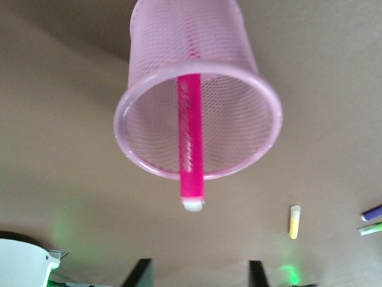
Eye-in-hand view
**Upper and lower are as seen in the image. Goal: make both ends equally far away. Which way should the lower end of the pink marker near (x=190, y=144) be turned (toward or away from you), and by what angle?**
0 degrees

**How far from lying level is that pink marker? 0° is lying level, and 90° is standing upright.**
50 degrees

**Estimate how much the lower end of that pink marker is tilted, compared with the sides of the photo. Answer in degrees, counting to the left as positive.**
-3

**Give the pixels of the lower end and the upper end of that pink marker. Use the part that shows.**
(x=194, y=211) and (x=187, y=74)

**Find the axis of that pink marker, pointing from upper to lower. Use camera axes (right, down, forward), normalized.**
(0.04, 1.00, 0.00)

